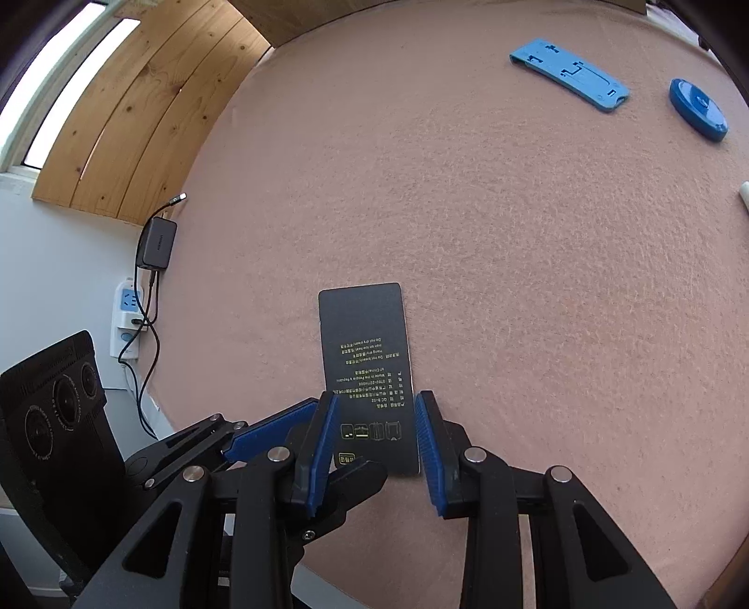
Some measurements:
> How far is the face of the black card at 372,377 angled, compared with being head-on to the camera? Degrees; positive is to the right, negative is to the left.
-26
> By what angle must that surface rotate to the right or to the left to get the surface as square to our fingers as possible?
Turn it 27° right
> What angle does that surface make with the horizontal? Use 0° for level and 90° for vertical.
3°
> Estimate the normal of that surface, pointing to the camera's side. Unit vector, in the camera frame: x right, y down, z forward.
x=-0.44, y=-0.18, z=-0.88
